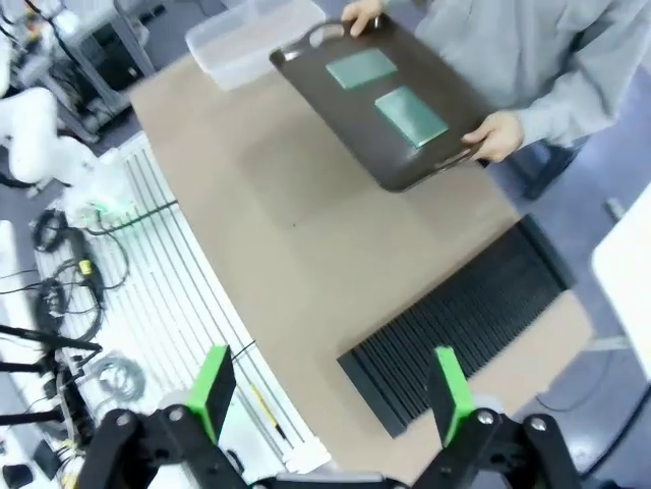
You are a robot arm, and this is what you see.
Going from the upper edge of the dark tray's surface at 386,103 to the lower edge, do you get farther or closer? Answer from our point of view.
Closer
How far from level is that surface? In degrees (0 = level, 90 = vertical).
4 deg
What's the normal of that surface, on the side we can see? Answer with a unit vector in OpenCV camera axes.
(-0.03, -0.34, -0.94)
